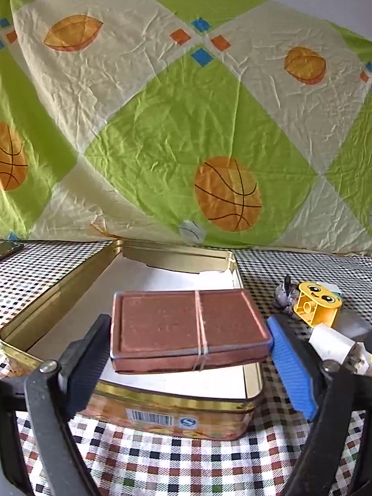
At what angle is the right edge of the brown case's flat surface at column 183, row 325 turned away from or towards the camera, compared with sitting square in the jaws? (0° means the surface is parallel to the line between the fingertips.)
4° away
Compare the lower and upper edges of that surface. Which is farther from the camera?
Upper
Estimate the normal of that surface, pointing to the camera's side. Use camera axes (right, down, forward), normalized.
(0.07, -0.86, -0.51)
